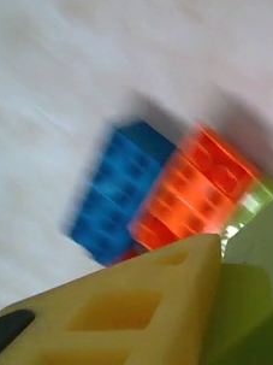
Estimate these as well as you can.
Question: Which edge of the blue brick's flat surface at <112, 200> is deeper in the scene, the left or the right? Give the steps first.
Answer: Normal (right, down, forward): (-0.62, 0.27, -0.74)
Result: Left

